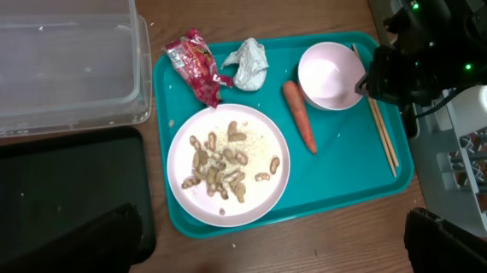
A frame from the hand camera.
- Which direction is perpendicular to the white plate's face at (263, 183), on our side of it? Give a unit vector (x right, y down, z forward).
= [0.07, -0.12, -0.99]
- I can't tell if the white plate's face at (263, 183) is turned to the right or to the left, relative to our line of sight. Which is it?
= To the right
